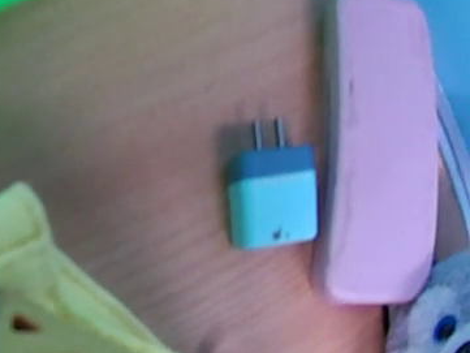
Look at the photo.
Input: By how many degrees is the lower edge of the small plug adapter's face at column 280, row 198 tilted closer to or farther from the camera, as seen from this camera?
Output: 5 degrees closer.
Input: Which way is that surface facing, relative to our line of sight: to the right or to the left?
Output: Right.
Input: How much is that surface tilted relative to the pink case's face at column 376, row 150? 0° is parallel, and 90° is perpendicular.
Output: 5 degrees.
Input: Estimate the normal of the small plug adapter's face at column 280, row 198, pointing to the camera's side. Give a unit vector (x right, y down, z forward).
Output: [0.30, -0.12, -0.95]
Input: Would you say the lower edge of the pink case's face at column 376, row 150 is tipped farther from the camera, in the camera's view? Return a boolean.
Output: False
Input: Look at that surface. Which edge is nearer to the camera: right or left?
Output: Left.
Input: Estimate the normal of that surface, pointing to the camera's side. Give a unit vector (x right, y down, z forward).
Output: [0.23, -0.18, -0.96]
